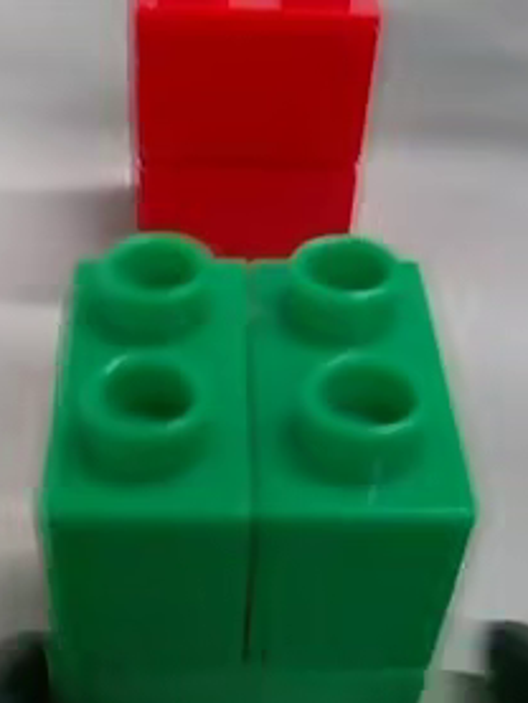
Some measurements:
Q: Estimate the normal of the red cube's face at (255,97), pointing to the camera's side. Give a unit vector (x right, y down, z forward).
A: [0.09, 0.53, -0.84]
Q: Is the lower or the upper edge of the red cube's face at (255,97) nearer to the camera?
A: The upper edge.
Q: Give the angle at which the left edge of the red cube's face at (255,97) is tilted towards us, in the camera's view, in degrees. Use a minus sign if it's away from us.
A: 5
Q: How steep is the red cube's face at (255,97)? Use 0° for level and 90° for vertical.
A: 86°.
